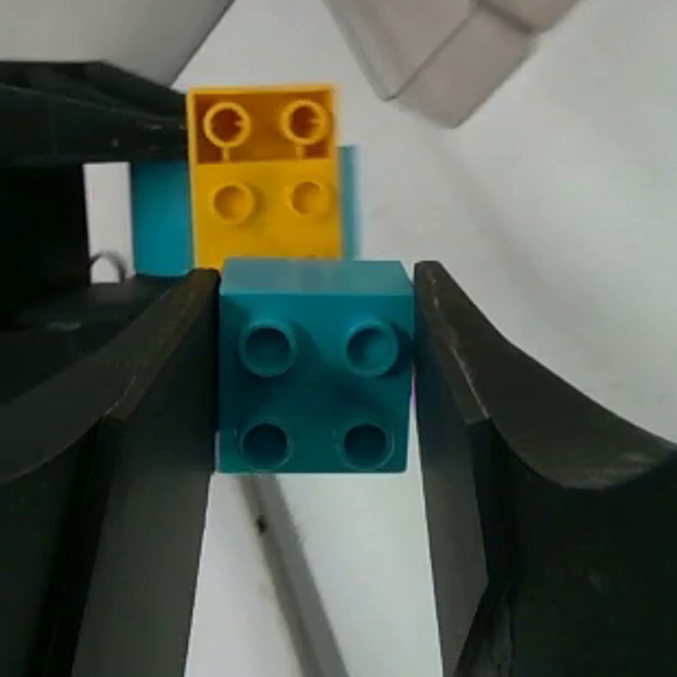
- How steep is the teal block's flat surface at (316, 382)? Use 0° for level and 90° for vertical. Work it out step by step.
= Normal (right, down, forward): x=0.03, y=0.31, z=-0.95
Up: x=-0.71, y=-0.12, z=-0.70
Result: 53°.
